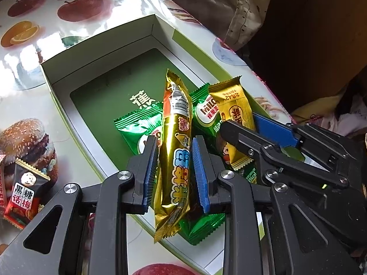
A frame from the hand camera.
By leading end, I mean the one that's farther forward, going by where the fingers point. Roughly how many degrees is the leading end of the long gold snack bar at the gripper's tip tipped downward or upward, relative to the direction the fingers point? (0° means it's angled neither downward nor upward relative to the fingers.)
up by 40°

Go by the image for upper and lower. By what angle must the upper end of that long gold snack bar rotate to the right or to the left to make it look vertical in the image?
turn it left by 4°

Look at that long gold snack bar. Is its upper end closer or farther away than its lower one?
farther away

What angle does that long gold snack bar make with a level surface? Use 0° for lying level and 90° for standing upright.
3°

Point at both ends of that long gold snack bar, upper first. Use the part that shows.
(179, 70) and (167, 242)

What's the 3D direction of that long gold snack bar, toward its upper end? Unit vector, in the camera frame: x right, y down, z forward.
[0.04, -0.93, 0.37]

